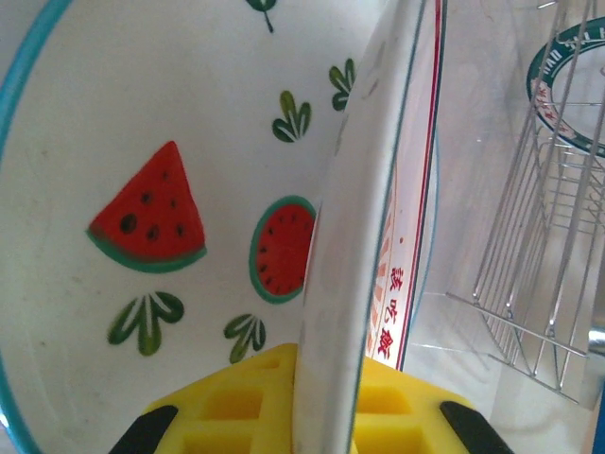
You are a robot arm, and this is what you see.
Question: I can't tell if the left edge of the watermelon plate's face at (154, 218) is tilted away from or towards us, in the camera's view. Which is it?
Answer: Towards

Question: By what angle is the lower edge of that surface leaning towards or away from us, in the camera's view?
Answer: 5 degrees away

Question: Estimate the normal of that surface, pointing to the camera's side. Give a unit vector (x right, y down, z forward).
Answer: [0.75, 0.09, -0.65]

